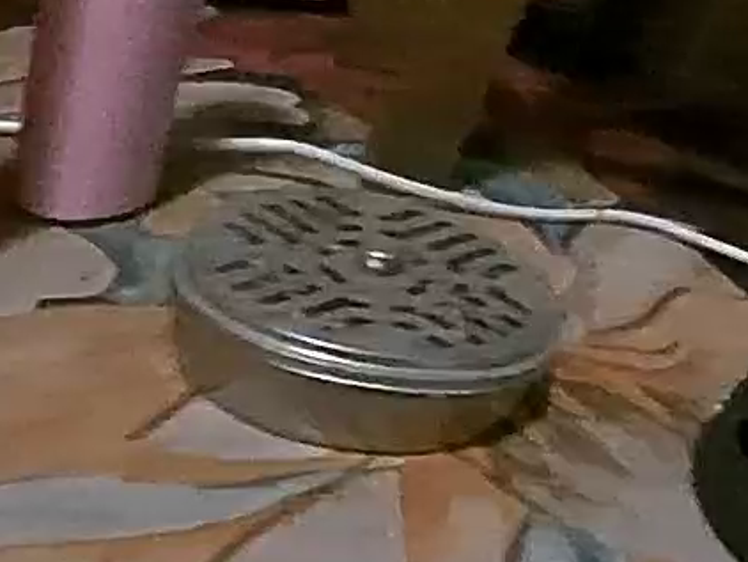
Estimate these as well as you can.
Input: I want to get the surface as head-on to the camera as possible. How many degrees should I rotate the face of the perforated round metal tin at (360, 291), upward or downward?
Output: Turn it 60° down
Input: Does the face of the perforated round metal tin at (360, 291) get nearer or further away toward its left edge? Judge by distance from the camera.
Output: Nearer
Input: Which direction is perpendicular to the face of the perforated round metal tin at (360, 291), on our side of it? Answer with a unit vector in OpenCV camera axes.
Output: (0.24, -0.85, -0.47)
